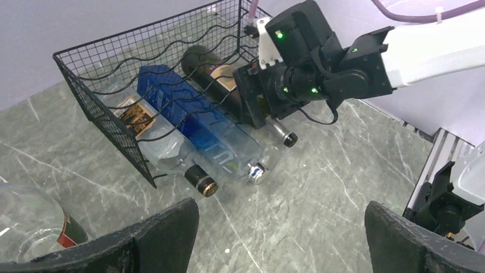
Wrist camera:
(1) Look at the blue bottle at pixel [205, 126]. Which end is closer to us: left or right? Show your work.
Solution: Ends: left [142, 67]; right [260, 177]
Axis, right to left (right, down, forward): [-0.69, -0.63, 0.36]
Result: right
